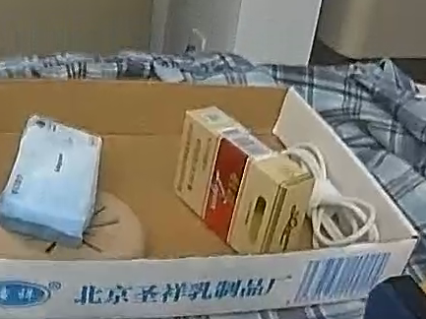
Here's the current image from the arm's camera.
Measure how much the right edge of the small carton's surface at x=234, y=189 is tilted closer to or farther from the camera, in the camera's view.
51 deg closer to the camera
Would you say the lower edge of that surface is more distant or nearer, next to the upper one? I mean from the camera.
More distant
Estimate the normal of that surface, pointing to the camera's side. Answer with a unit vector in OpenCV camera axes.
x=-0.78, y=0.15, z=-0.60
